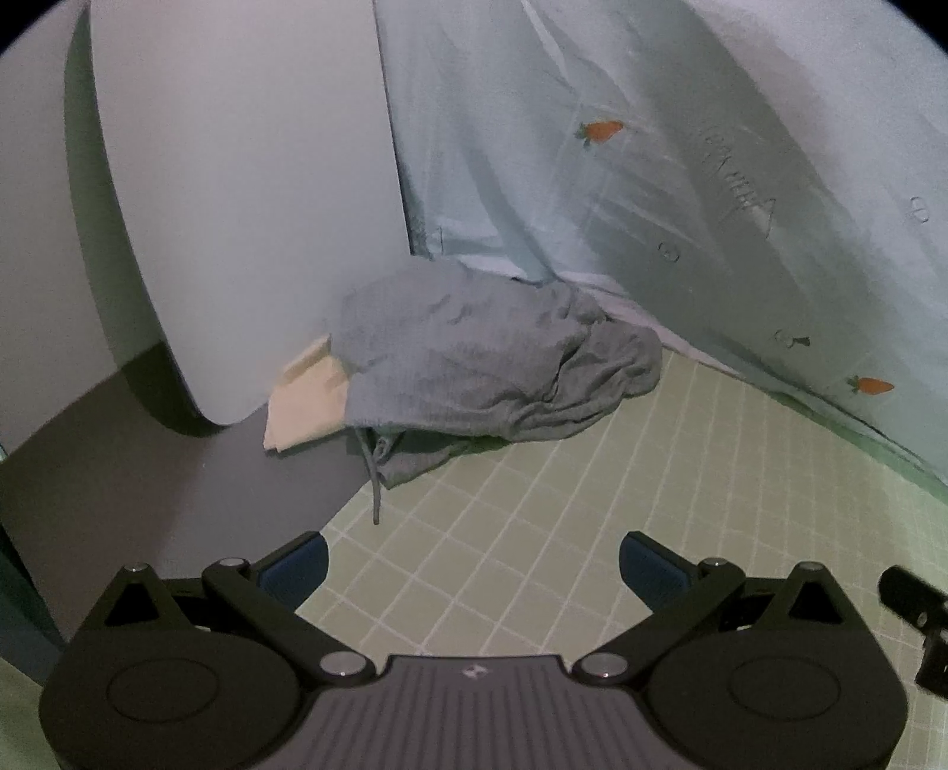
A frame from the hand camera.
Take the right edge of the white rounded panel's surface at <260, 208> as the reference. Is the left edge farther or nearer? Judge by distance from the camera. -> Nearer.
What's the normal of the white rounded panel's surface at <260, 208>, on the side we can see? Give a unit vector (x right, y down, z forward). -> (0.82, 0.24, -0.52)
